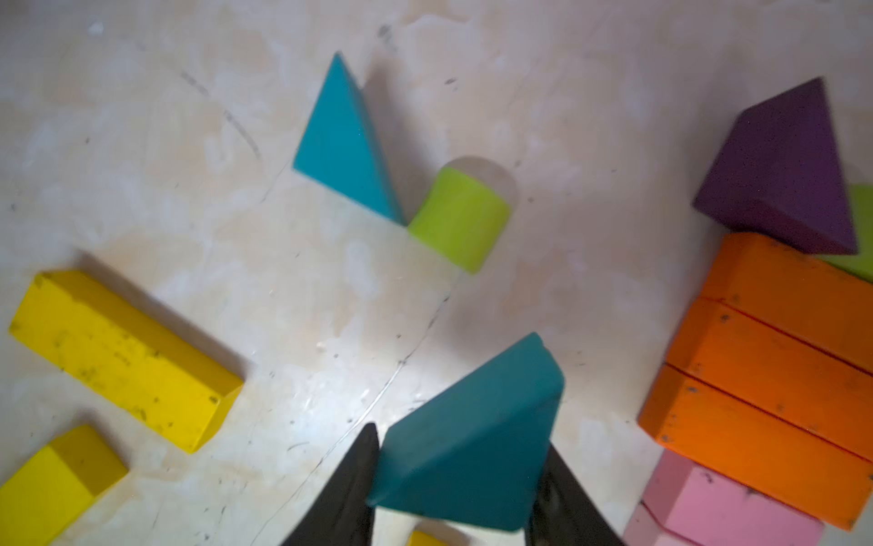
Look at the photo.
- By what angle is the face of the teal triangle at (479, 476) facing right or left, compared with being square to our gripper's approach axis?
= 0 degrees
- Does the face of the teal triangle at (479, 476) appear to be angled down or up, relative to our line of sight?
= down
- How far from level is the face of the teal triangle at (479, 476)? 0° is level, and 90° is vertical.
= 6 degrees
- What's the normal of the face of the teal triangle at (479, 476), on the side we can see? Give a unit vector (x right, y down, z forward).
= (-0.01, 0.18, -0.98)
